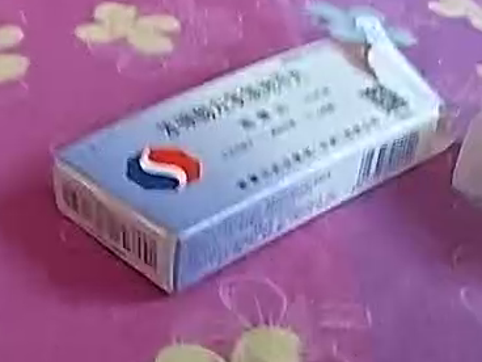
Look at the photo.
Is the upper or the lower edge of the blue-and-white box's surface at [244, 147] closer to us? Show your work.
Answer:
Normal (right, down, forward): (0.16, -0.76, -0.63)
Result: Lower.
